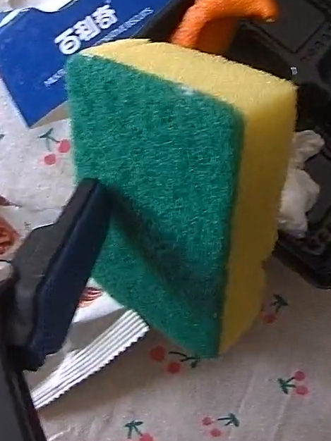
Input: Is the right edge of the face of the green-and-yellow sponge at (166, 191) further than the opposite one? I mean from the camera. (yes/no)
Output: no
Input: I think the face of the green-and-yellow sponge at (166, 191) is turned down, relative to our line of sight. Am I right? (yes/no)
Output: yes
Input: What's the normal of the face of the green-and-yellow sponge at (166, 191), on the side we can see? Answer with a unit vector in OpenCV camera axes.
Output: x=-0.61, y=0.47, z=-0.64
